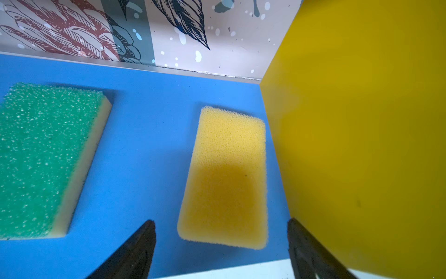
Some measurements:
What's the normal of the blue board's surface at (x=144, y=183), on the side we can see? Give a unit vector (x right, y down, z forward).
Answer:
x=0.21, y=-0.45, z=-0.87
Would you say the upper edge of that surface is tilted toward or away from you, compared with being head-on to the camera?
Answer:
away
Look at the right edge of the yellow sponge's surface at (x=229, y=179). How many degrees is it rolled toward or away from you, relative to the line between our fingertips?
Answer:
14 degrees away
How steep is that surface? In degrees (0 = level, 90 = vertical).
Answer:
4 degrees
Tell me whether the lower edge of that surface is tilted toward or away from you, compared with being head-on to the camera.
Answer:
toward
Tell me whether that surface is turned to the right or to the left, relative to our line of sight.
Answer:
right
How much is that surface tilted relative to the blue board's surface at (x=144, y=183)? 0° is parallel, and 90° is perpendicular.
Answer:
4 degrees
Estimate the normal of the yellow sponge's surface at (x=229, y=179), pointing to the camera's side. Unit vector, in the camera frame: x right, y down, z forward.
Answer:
x=0.26, y=-0.40, z=-0.88
